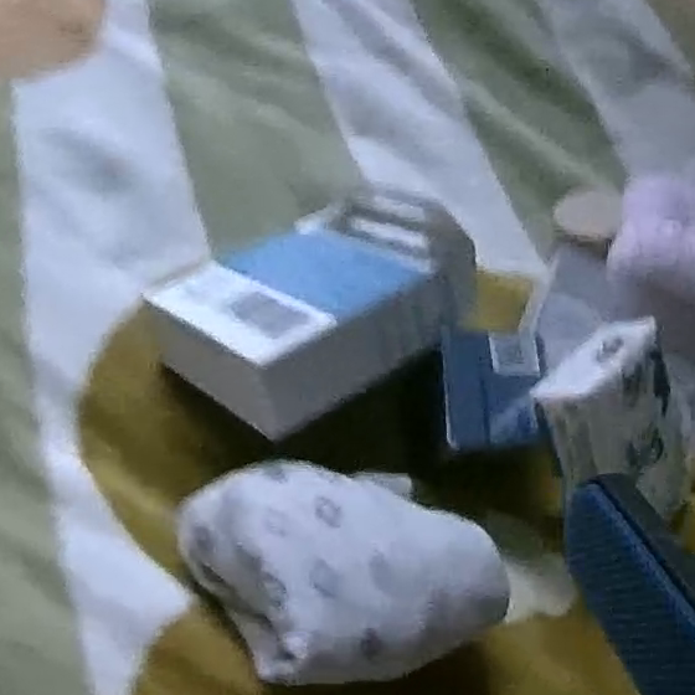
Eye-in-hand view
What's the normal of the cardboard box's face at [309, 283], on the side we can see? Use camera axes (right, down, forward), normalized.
x=-0.05, y=-0.81, z=-0.59

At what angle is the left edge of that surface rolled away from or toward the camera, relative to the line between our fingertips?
7 deg away

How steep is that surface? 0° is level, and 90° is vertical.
24 deg

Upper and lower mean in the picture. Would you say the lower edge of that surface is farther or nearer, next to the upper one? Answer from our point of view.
nearer

